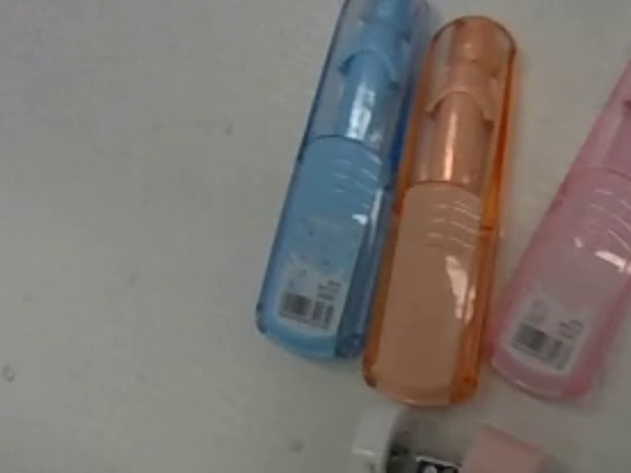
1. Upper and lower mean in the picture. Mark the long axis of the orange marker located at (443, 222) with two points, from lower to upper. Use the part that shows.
(411, 403) and (480, 17)
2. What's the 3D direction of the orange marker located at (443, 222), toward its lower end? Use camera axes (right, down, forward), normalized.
(-0.19, 0.97, -0.14)
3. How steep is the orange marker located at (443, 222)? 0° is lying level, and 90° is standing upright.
3 degrees
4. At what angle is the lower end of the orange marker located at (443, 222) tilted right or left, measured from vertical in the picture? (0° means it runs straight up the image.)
Left by 10 degrees
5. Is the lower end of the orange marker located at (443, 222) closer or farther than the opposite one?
Closer
